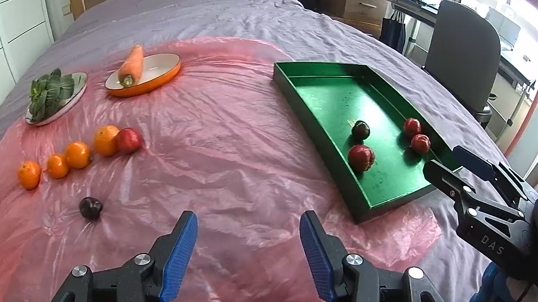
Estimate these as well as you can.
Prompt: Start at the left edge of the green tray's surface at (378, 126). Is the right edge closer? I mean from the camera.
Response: no

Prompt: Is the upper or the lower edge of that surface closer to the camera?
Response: lower

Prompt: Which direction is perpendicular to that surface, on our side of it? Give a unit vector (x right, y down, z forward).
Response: [0.10, -0.69, -0.72]

